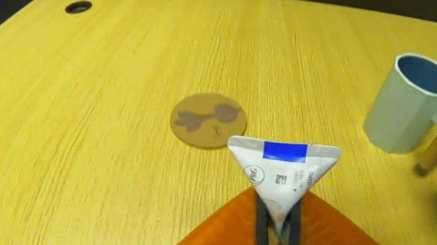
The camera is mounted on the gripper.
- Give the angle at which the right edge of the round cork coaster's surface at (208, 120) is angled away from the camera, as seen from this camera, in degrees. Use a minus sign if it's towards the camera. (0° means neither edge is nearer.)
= 0
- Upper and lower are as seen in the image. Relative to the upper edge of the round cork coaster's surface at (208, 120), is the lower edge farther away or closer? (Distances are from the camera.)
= closer
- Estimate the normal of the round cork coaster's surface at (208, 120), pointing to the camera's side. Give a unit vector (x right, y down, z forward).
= [0.03, -0.61, -0.79]
